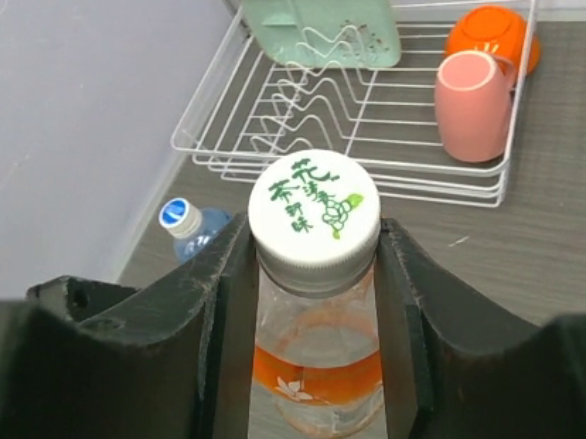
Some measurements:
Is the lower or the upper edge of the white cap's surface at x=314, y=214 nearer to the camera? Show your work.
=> Normal (right, down, forward): [-0.09, -0.42, -0.90]
Result: Lower
